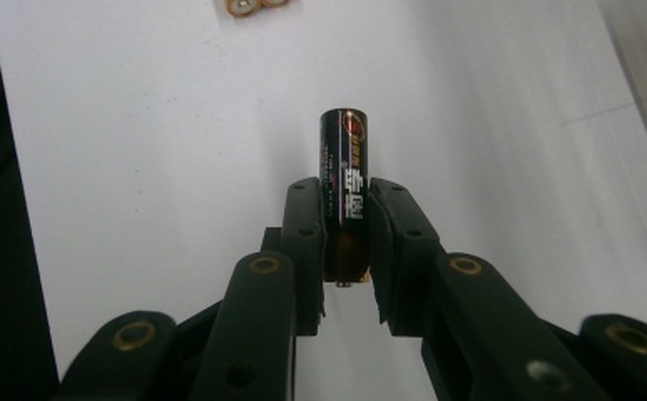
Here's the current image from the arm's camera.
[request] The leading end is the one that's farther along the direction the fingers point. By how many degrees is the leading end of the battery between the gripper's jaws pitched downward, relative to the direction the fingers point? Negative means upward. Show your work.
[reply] Ends: upper <342, 109>; lower <349, 286>
Axis, lower to upper (right, down, forward): (-0.03, -0.99, 0.10)
Fingers: (-0.03, -0.31, 0.95)
Result: -66
